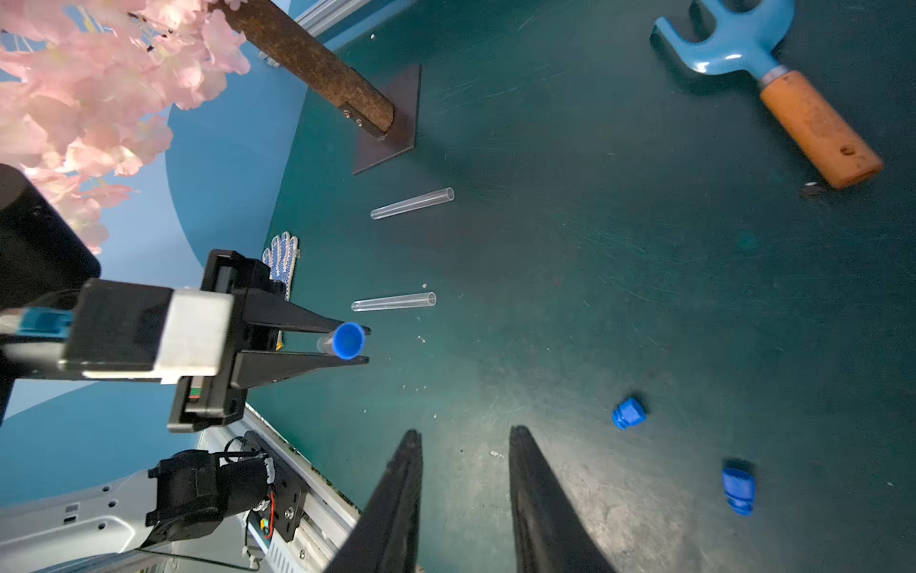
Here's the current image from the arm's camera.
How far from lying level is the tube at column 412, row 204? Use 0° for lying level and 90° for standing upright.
1°
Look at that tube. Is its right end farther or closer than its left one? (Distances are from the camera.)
closer
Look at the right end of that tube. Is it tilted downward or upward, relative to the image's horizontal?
upward
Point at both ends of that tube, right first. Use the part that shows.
column 453, row 192 and column 370, row 215
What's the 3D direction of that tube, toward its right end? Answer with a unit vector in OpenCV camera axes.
(0.80, -0.04, -0.59)
